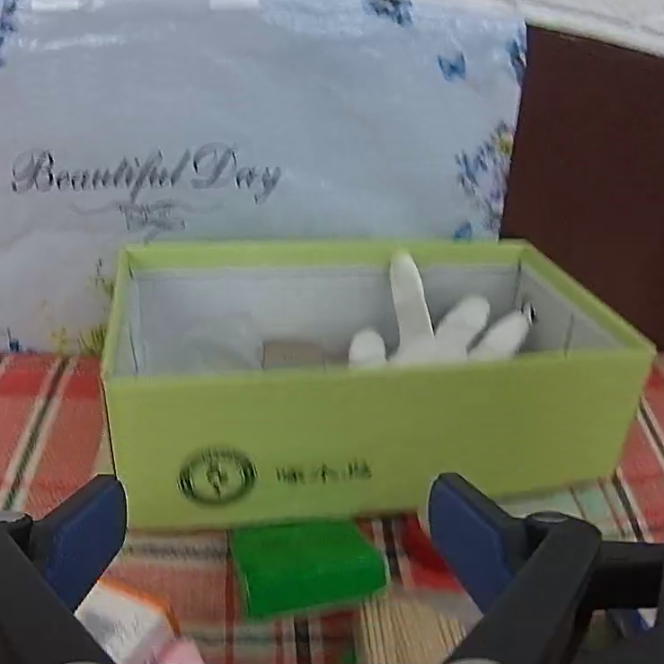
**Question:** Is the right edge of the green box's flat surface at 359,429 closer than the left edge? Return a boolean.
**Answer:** False

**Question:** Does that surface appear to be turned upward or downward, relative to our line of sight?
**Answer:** Downward

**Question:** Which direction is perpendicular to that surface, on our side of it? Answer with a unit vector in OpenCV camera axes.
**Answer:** [0.23, 0.49, -0.84]

